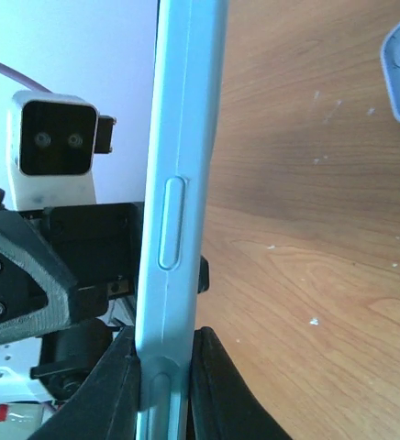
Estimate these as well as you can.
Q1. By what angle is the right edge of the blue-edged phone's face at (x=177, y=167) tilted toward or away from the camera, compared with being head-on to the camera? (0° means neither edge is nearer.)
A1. Away by 4°

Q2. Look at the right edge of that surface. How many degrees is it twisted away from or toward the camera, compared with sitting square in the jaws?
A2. Away by 2°

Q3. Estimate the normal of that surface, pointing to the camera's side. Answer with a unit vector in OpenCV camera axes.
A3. [0.12, 0.13, -0.98]

